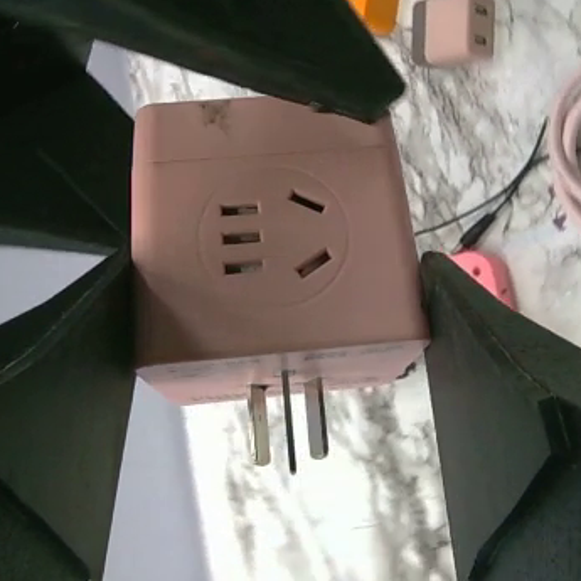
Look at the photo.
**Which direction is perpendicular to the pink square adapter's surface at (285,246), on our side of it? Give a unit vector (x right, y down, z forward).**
(-0.02, -0.23, -0.97)

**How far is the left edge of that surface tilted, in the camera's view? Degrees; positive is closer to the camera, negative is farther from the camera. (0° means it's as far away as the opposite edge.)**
-2

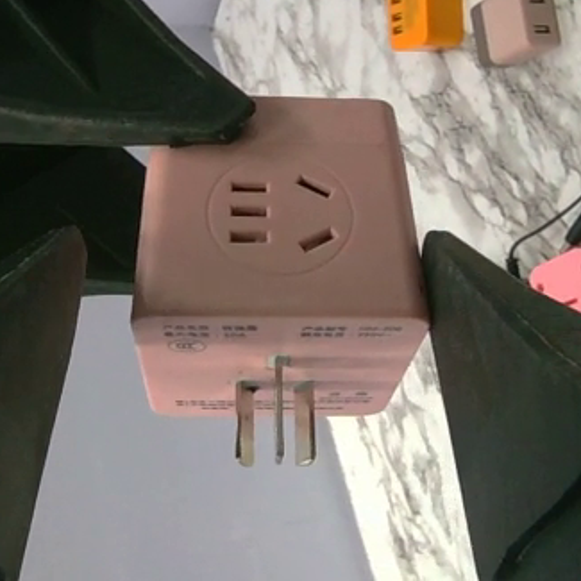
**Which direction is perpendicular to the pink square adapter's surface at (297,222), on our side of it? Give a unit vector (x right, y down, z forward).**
(0.05, -0.45, -0.89)

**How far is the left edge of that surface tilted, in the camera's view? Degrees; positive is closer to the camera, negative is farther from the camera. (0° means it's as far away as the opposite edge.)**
4

